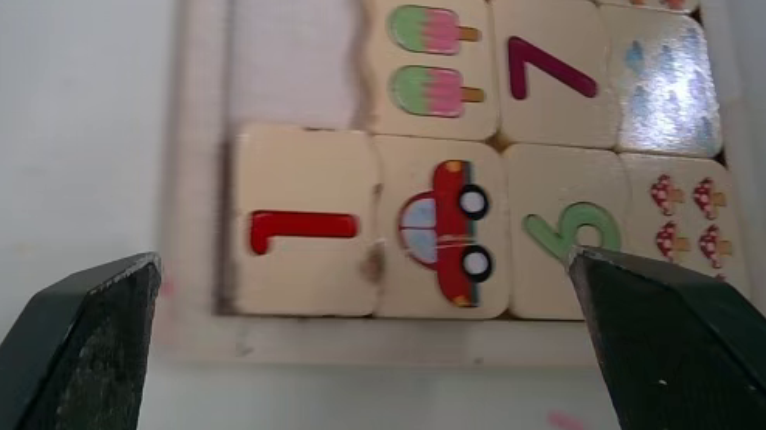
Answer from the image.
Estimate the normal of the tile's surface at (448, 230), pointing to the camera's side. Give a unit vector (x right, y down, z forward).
[0.27, -0.22, -0.94]

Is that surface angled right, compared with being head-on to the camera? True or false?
true

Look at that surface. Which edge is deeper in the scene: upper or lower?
upper

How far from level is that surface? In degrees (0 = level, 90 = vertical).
1 degree

